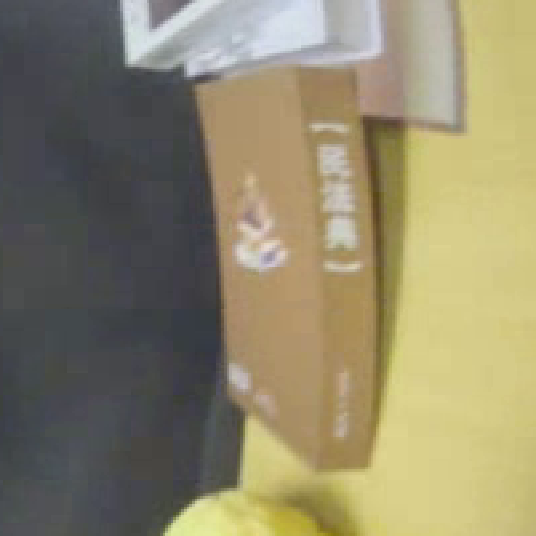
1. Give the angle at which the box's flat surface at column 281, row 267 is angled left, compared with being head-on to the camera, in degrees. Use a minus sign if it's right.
68
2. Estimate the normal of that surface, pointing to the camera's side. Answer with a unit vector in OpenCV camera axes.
(-0.93, 0.04, -0.36)
